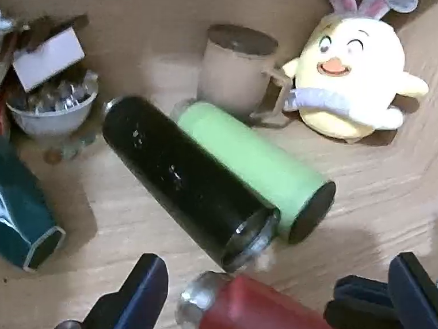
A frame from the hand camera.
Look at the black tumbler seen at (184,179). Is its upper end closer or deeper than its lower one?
deeper
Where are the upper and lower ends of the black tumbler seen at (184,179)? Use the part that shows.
(113,99) and (258,255)
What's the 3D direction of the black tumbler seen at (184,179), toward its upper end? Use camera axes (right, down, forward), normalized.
x=-0.61, y=-0.57, z=0.55
